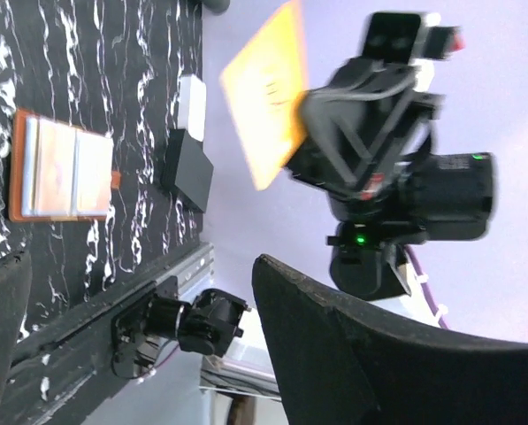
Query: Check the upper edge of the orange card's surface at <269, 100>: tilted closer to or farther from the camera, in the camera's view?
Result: Closer to the camera
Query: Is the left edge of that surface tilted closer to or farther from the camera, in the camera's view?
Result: Closer to the camera
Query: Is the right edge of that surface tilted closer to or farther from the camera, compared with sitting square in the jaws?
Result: Farther from the camera
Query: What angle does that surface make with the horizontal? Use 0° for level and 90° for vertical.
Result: 23°
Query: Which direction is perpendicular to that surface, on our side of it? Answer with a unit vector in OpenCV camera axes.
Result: [0.82, 0.35, -0.45]
